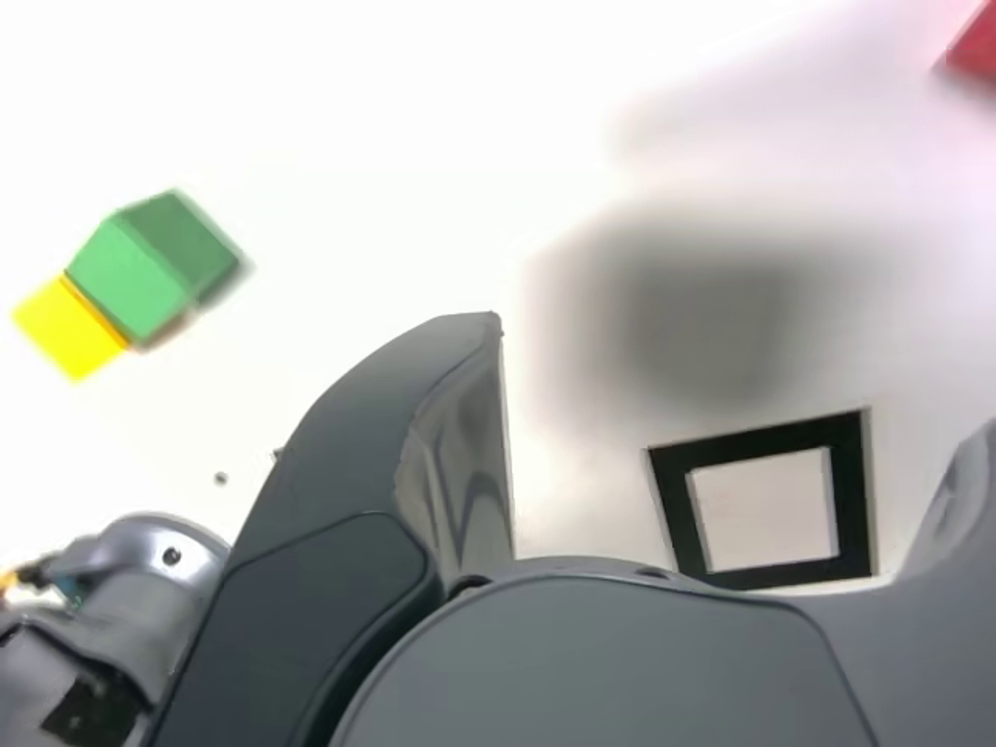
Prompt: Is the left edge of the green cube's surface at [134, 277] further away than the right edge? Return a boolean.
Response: true

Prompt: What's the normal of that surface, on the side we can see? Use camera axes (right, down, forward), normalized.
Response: [-0.13, 0.51, -0.85]

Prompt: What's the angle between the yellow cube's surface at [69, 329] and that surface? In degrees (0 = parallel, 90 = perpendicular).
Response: 1°

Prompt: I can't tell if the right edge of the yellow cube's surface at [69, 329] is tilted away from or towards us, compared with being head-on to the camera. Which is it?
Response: towards

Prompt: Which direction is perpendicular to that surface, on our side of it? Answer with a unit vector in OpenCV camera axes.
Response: [-0.14, 0.51, -0.85]

